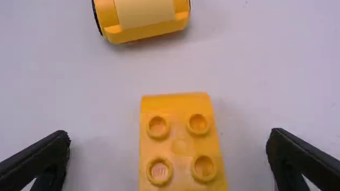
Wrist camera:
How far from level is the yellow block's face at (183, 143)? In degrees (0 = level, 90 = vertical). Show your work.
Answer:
Normal (right, down, forward): [-0.03, -0.49, -0.87]
Up: [-0.01, -0.47, -0.88]
Result: 2°
